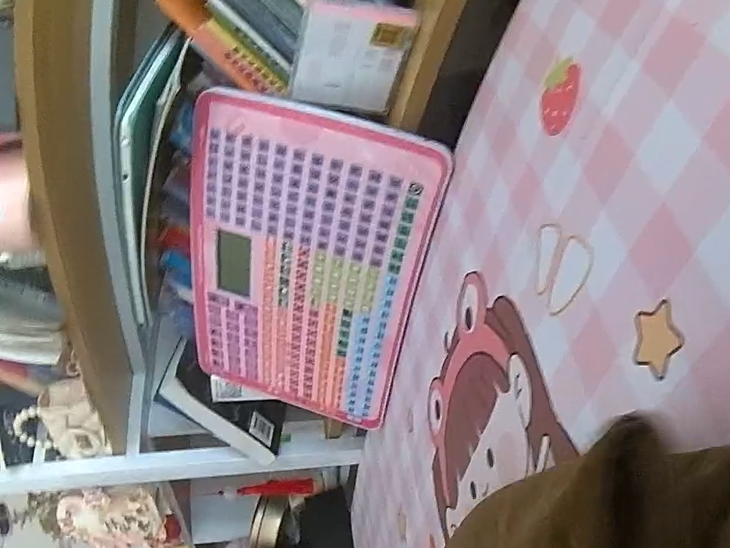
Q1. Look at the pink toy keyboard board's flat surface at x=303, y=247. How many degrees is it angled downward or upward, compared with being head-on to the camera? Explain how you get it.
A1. Normal (right, down, forward): x=-0.35, y=0.54, z=-0.76
Result: Down by 34°

